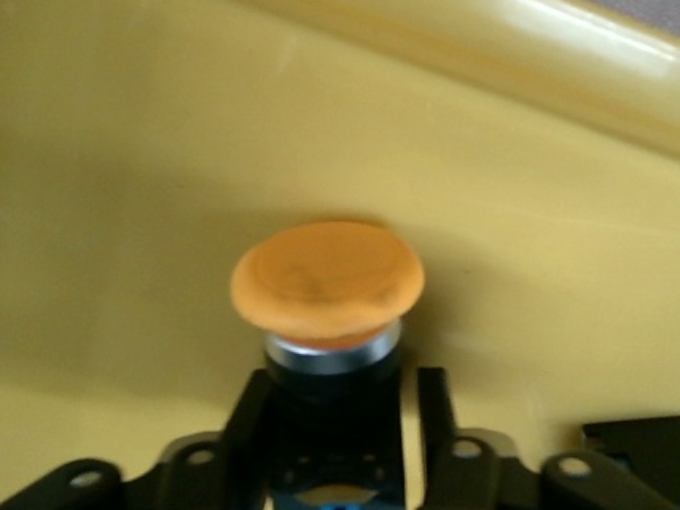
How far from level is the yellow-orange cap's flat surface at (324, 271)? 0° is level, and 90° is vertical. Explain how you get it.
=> Normal (right, down, forward): (-0.03, -0.81, -0.59)
Up: (-0.04, 0.48, -0.88)
Result: 82°
